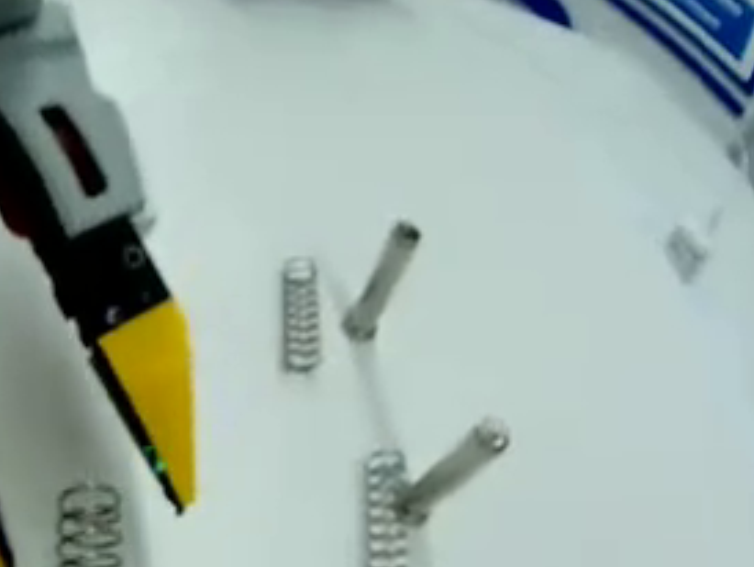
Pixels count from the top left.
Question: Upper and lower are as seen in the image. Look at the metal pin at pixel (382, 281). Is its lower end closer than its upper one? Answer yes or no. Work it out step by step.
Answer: Ends: lower (352, 337); upper (410, 224)
Axis, upper to lower (right, down, forward): (-0.35, 0.65, 0.67)
Result: No

